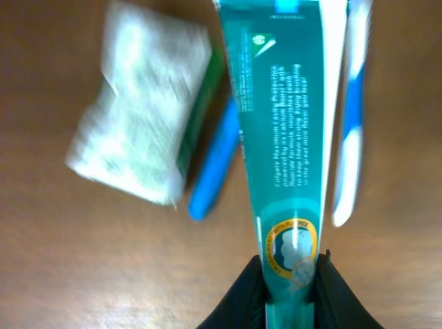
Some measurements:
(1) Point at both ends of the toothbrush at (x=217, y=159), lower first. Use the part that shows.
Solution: (x=196, y=220) and (x=239, y=100)
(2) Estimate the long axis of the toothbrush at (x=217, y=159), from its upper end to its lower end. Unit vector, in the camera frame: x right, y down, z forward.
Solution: (-0.33, 0.93, 0.16)
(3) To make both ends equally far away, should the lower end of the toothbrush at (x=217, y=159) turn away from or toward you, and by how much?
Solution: Turn it toward me by 9°.
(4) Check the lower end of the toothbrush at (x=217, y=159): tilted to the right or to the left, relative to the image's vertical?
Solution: Left.
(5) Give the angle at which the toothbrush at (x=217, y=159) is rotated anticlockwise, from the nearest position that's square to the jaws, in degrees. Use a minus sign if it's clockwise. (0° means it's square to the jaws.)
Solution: -21
